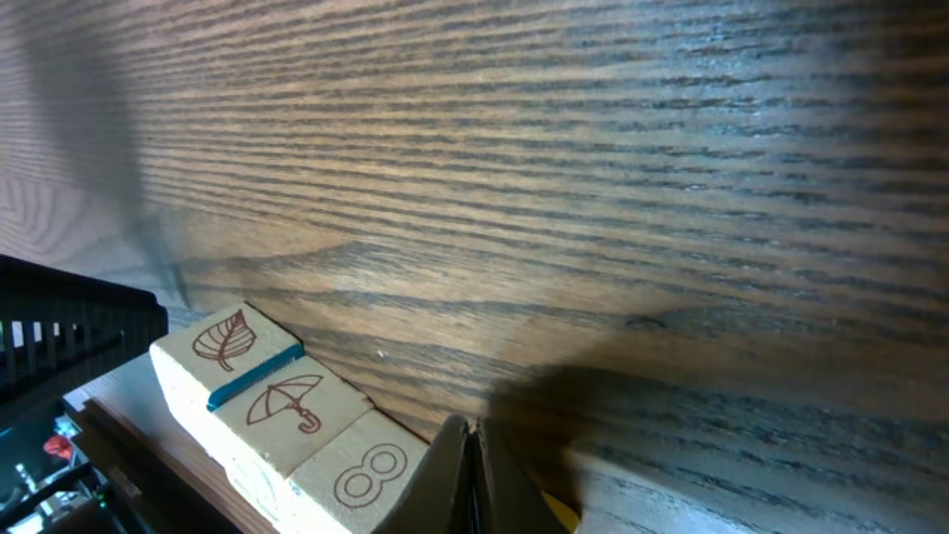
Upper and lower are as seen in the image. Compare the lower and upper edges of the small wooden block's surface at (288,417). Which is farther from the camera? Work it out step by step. Normal (right, down, forward): x=0.12, y=-0.85, z=-0.52
Result: upper
